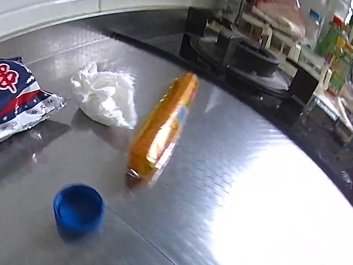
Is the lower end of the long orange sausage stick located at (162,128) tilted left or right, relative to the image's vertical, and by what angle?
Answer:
left by 26°
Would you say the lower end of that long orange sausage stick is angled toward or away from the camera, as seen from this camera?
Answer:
toward
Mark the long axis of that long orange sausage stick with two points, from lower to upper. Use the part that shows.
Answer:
(134,184) and (189,71)
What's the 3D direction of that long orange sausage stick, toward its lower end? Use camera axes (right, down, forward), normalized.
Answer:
(-0.26, 0.59, -0.76)
